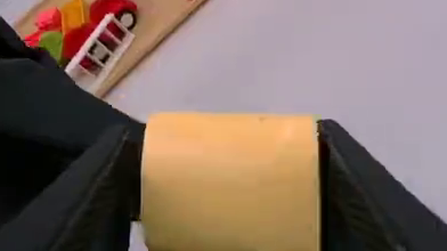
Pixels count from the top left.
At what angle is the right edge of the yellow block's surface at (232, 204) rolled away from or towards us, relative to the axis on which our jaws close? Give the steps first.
Normal (right, down, forward): x=-0.11, y=0.34, z=-0.93
Line between the fingertips: x=1.00, y=-0.01, z=-0.01
Result: towards by 6 degrees
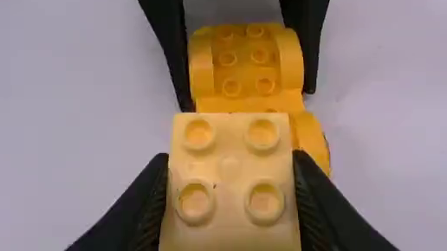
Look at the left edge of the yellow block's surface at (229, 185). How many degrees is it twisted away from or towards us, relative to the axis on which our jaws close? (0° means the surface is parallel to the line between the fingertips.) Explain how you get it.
Normal (right, down, forward): x=-0.04, y=-0.28, z=-0.96
Line between the fingertips: x=1.00, y=0.00, z=-0.04
Result: 0 degrees
